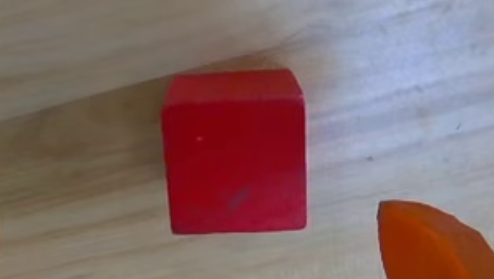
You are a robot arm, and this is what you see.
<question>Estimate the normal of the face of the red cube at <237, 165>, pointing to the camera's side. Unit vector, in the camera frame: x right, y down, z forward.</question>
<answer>(0.05, 0.30, -0.95)</answer>
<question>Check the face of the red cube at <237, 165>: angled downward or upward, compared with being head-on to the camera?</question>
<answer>Downward</answer>
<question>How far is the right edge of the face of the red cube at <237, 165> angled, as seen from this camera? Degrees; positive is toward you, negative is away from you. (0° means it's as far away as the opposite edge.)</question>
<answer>-2</answer>
